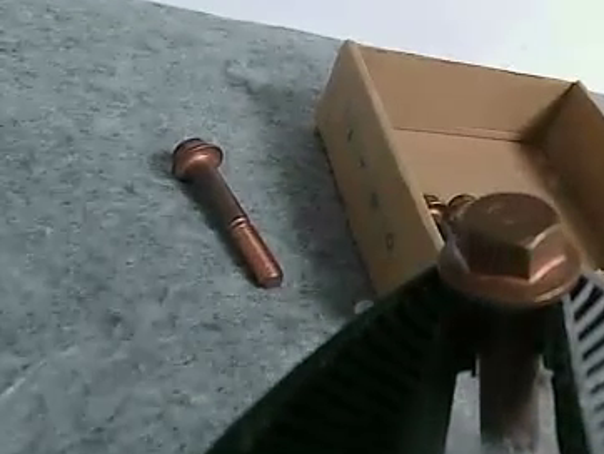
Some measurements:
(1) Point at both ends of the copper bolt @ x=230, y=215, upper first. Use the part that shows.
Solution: x=183, y=141 and x=276, y=287
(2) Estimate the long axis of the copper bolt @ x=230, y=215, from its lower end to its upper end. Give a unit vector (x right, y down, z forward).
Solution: x=-0.47, y=-0.70, z=0.53
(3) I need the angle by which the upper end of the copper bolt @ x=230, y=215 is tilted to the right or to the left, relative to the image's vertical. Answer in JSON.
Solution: {"direction": "left", "degrees": 33}
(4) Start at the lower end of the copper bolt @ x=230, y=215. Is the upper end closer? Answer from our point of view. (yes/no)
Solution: no
